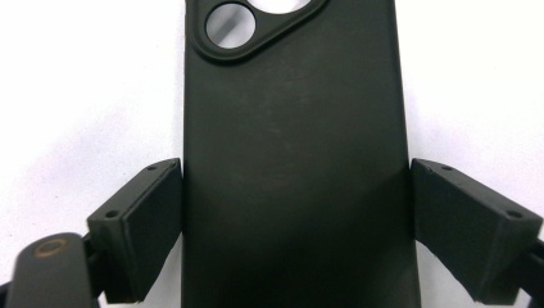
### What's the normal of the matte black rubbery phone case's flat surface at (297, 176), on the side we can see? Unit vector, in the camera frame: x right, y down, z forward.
[-0.04, -0.08, -1.00]

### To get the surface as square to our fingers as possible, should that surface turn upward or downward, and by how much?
turn it downward by 22°

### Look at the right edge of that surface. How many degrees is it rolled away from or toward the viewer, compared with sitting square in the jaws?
toward the viewer by 2°

